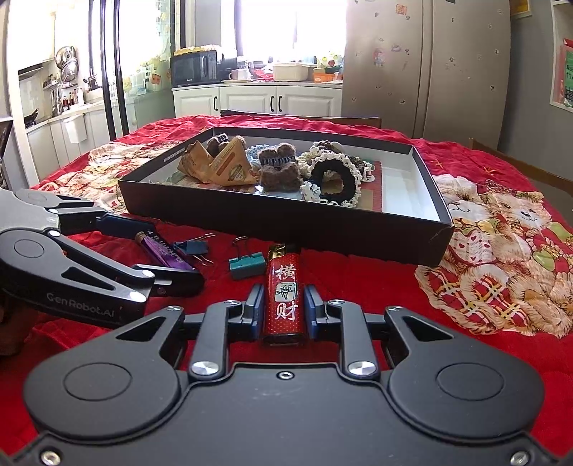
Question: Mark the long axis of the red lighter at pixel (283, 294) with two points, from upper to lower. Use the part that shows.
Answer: (283, 244) and (283, 345)

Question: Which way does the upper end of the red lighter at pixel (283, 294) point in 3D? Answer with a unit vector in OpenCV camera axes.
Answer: [-0.01, -0.55, 0.84]

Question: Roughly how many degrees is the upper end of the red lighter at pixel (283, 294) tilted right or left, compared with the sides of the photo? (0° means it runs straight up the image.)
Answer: 0 deg

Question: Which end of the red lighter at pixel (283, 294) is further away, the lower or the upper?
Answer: The upper end

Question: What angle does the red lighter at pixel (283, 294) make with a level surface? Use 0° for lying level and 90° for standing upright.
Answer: 3 deg

